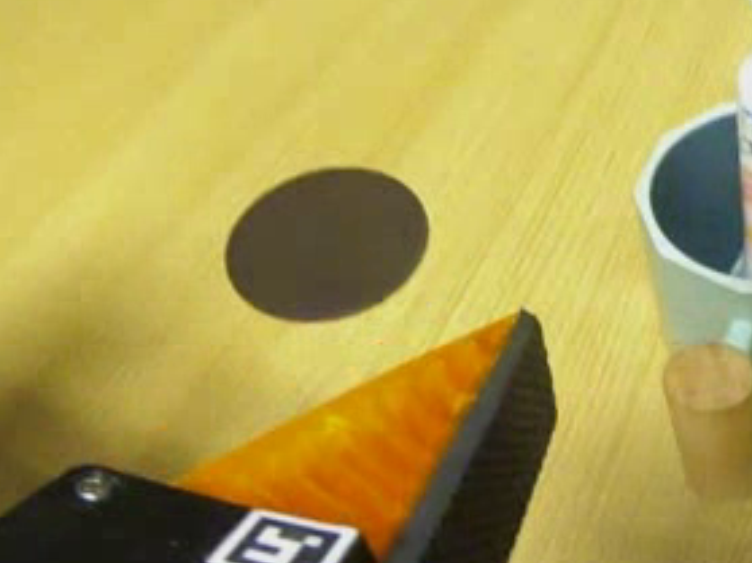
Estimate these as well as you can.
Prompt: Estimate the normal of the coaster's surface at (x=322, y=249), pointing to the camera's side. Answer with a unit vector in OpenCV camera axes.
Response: (-0.30, -0.55, -0.78)

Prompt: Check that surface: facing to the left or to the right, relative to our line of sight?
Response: Left.

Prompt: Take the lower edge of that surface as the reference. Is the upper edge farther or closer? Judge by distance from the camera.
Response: Farther.

